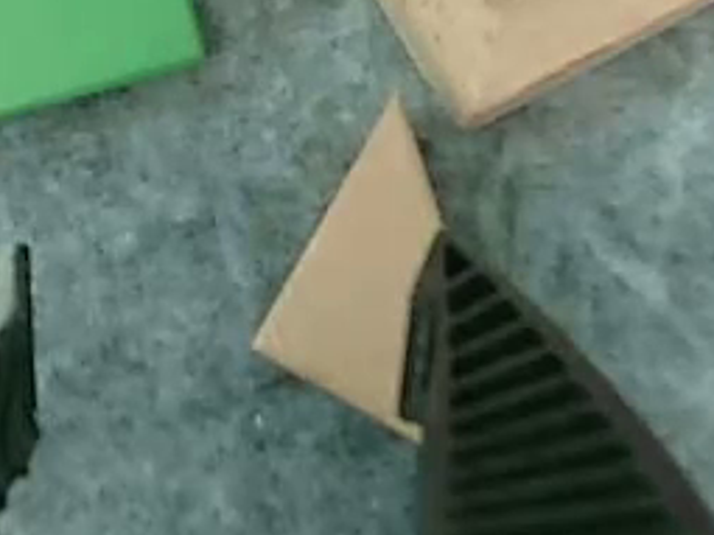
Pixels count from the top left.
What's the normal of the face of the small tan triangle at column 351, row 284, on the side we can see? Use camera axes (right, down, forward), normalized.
[0.10, -0.03, -0.99]
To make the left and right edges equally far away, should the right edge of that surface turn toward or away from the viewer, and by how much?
turn it toward the viewer by 5 deg
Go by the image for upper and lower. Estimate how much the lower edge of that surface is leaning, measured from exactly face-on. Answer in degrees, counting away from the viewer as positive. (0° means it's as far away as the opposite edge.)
-1
